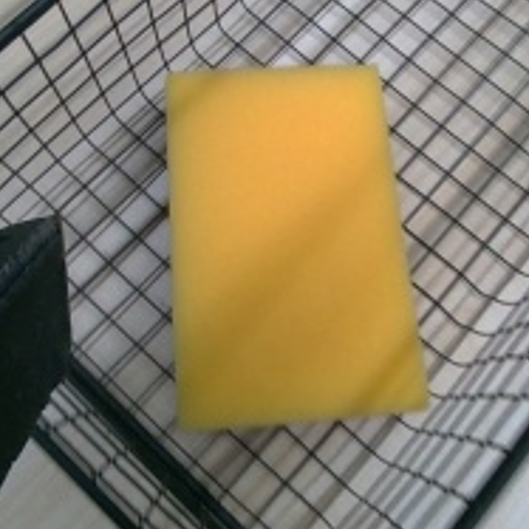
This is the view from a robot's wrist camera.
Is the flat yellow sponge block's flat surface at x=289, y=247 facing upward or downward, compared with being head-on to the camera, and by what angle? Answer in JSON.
{"direction": "up", "degrees": 13}
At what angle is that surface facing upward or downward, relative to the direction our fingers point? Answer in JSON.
{"direction": "up", "degrees": 35}
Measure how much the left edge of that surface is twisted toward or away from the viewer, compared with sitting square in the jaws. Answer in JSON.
{"direction": "toward", "degrees": 1}
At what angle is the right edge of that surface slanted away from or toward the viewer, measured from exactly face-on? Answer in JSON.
{"direction": "away", "degrees": 5}
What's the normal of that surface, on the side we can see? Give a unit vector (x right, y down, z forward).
(0.04, -0.19, -0.98)
